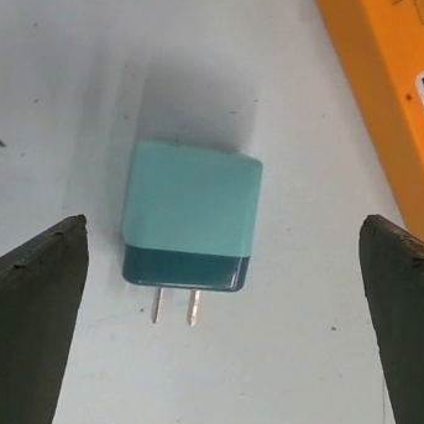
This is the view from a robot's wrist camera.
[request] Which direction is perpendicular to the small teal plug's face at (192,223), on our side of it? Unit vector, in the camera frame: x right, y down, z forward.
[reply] (0.20, 0.17, -0.97)
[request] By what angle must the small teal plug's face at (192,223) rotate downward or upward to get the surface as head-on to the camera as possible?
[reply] turn it upward by 11°
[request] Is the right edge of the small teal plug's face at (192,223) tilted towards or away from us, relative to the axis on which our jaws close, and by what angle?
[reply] away from us by 13°
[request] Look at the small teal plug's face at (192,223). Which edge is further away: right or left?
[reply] the right edge
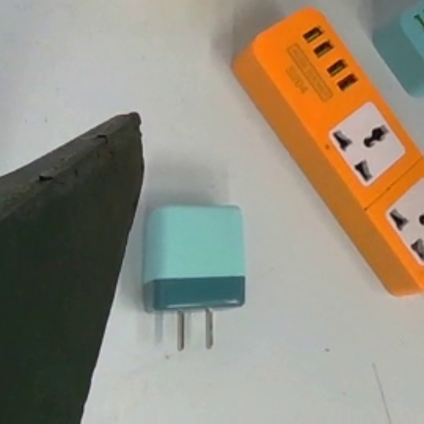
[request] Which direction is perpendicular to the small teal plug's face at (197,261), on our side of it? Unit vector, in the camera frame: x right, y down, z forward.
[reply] (0.24, -0.20, -0.95)
